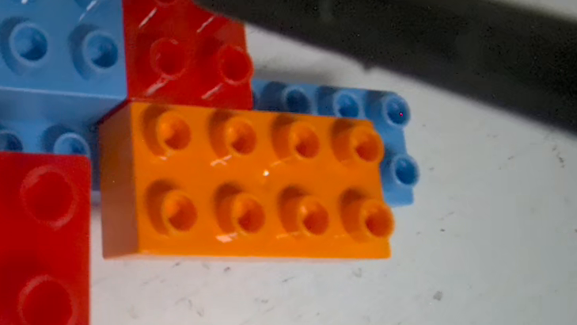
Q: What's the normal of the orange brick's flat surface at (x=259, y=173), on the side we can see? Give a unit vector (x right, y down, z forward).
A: [0.66, -0.18, -0.73]
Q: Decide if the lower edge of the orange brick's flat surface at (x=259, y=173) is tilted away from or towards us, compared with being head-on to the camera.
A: Towards
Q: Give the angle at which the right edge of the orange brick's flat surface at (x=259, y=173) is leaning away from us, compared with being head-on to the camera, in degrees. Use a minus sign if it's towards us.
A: 40
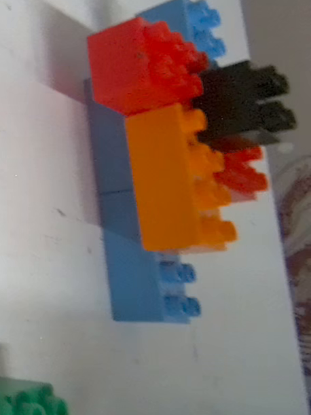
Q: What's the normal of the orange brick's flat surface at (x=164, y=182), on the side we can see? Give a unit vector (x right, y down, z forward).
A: [-0.27, -0.12, -0.96]
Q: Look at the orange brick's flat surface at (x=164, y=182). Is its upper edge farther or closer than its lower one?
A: Farther
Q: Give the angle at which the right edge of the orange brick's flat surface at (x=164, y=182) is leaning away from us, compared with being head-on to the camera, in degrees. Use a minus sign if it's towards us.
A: -15
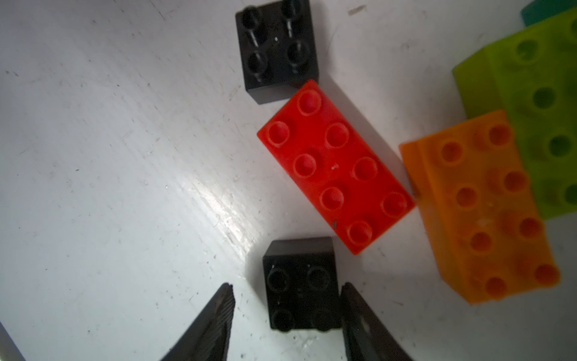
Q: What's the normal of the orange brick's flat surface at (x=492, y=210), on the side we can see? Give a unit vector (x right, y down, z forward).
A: [-0.13, 0.07, -0.99]
